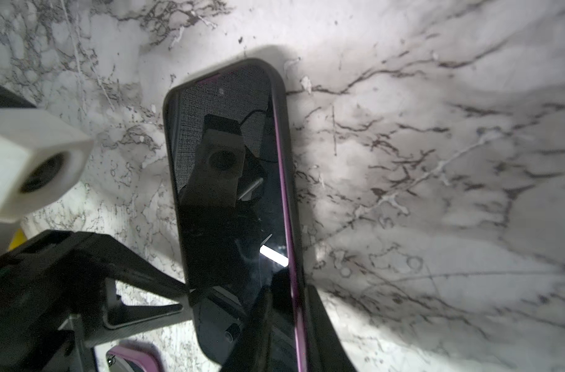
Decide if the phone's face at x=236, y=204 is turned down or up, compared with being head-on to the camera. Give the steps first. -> Normal (right, down, forward): [-0.45, 0.16, -0.88]
Result: Down
